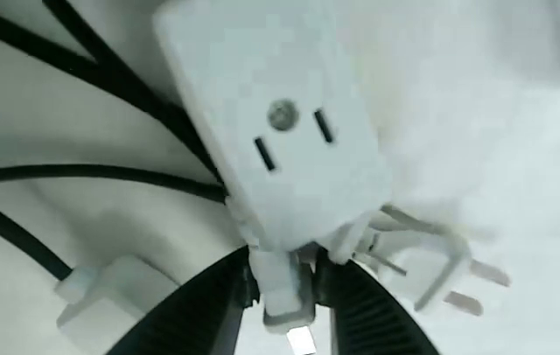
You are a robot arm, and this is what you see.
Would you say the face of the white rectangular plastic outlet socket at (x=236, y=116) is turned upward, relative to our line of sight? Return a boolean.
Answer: false
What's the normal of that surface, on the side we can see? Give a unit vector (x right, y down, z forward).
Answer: (0.10, 0.34, -0.94)
